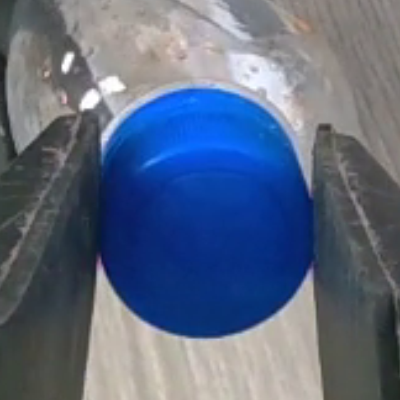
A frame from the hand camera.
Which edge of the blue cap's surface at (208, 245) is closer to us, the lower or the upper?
Upper.
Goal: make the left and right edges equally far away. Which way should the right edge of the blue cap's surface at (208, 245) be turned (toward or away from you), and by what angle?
Turn it toward me by 3 deg.
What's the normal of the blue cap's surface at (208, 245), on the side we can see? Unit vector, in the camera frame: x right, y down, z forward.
(0.03, 0.42, -0.91)
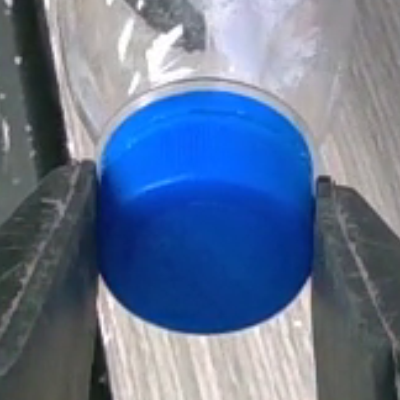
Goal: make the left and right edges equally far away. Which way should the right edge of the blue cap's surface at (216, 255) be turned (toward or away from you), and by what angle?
0 deg.
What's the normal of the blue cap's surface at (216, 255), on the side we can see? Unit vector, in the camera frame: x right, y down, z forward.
(-0.01, 0.55, -0.83)
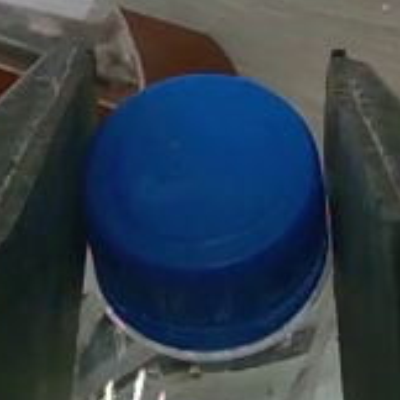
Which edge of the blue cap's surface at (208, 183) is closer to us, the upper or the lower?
Lower.
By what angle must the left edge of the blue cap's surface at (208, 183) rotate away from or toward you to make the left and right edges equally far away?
Turn it toward me by 2 deg.
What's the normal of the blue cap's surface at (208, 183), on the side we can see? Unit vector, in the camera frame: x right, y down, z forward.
(-0.05, -0.43, -0.90)
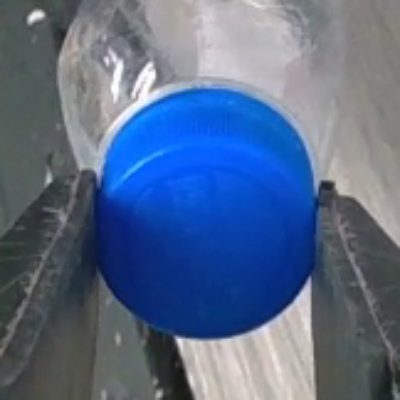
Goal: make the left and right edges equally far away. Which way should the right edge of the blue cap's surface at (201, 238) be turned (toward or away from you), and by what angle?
0 deg.
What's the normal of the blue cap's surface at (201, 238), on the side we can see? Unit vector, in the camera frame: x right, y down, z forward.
(-0.01, 0.26, -0.97)
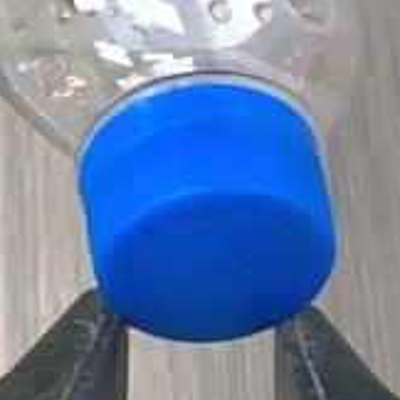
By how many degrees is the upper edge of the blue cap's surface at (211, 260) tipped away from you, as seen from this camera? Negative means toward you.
-43
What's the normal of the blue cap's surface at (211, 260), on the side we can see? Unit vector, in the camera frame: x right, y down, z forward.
(0.12, 0.63, -0.77)
